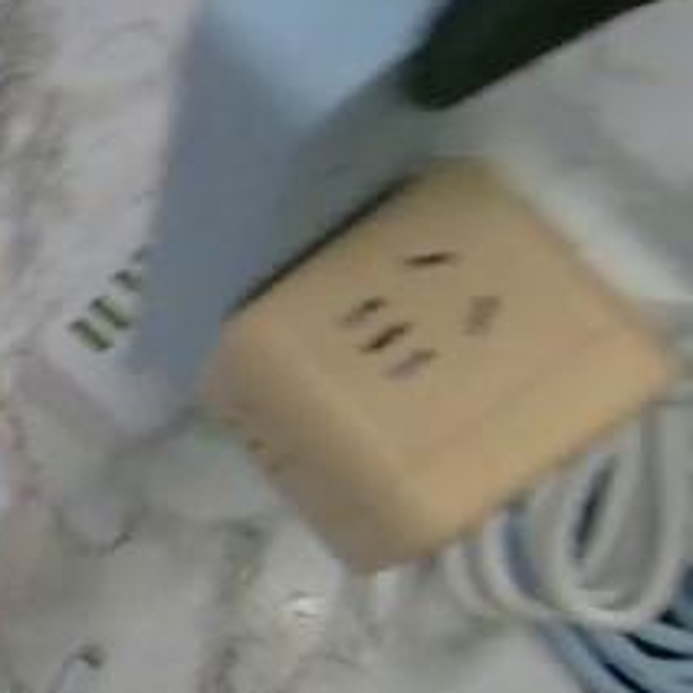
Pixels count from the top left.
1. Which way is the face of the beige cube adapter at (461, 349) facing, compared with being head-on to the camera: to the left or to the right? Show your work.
Normal (right, down, forward): x=0.12, y=-0.22, z=-0.97
Result: to the right
